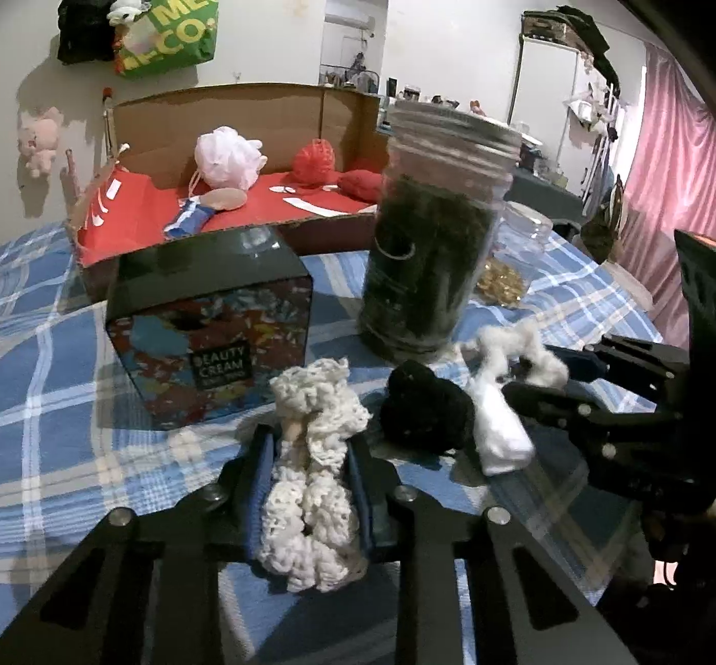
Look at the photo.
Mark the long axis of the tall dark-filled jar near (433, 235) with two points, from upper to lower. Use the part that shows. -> (460, 109) and (395, 361)
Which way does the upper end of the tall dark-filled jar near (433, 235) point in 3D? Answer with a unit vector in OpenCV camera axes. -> x=0.16, y=-0.76, z=-0.63
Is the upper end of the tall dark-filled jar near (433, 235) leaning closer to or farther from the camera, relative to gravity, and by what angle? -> farther from the camera by 2 degrees
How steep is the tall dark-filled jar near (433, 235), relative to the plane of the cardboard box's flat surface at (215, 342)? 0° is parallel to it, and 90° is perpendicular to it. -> 3 degrees
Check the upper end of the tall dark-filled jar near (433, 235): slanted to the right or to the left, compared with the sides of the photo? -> to the right
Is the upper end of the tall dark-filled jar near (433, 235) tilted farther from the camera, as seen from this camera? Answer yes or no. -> no
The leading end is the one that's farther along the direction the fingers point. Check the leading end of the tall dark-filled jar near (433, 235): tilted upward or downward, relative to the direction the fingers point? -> downward
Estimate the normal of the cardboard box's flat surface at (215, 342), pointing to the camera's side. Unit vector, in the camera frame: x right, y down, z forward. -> x=0.48, y=0.66, z=-0.58
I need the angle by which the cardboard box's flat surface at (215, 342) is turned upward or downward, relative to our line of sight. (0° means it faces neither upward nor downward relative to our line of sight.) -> downward by 43 degrees
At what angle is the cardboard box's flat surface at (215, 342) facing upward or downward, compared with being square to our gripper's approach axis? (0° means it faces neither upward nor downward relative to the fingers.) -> downward by 34 degrees
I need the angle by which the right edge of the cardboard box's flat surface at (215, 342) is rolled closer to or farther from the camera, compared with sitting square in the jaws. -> farther from the camera by 22 degrees
